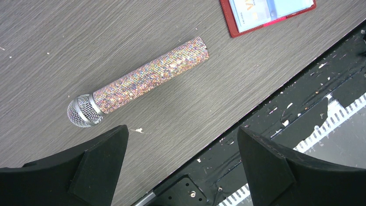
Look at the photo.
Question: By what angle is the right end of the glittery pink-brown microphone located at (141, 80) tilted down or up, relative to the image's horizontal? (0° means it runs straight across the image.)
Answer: 29° up

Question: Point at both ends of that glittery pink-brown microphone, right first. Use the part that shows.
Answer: (205, 45) and (70, 120)

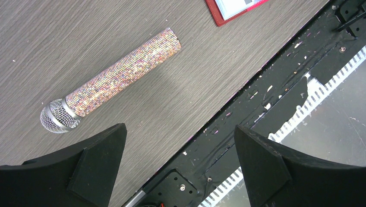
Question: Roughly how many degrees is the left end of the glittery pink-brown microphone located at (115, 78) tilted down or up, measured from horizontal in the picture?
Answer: 35° down

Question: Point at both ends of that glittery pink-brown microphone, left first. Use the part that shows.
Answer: (45, 128) and (176, 35)

